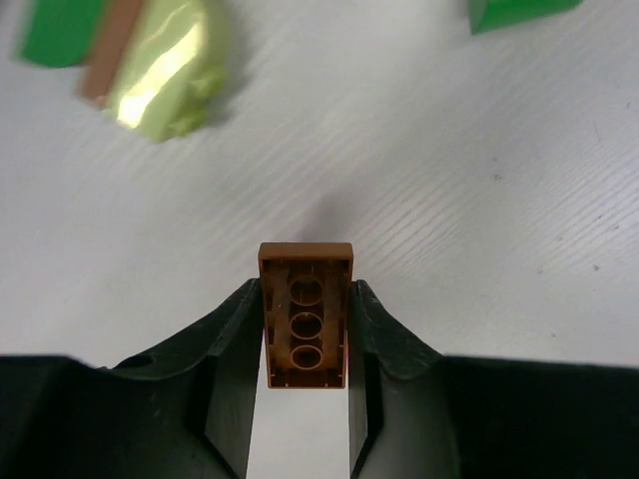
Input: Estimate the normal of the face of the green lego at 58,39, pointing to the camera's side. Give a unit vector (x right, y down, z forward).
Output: x=0.00, y=0.44, z=-0.90
